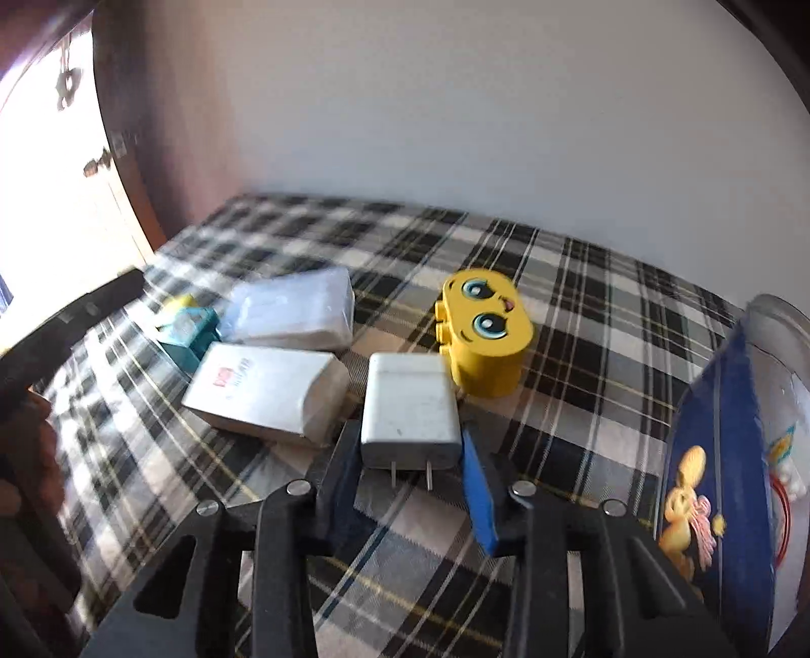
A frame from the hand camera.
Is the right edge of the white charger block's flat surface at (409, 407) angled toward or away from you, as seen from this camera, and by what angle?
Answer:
3 degrees away
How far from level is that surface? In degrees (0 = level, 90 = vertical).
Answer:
9 degrees
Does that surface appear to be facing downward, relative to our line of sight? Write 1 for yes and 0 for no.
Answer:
0
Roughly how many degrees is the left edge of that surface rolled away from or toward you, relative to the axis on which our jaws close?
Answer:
2 degrees toward
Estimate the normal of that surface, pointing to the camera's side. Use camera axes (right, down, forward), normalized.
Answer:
(0.03, -0.78, -0.63)
